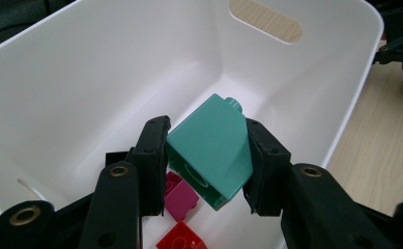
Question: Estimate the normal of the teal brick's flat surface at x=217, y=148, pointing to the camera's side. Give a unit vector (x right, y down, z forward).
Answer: (0.07, -0.46, -0.88)

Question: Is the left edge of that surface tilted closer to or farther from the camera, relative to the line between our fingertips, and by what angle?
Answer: 0°

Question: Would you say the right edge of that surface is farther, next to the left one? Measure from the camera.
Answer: yes

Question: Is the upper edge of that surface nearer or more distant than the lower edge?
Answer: more distant

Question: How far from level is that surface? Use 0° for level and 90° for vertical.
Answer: 4°

